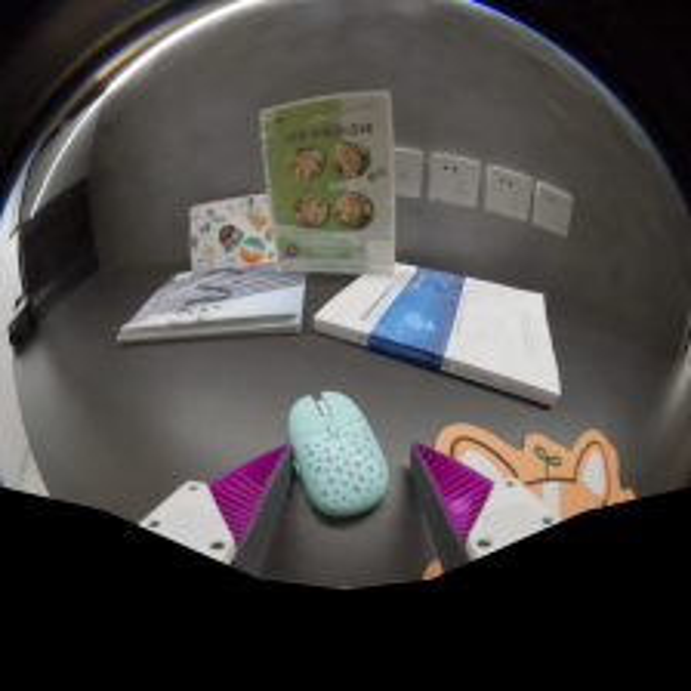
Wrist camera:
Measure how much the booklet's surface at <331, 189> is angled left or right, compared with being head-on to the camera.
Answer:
Left by 17°
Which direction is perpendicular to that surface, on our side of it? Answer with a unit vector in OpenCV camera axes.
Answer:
(-0.24, 0.58, -0.78)
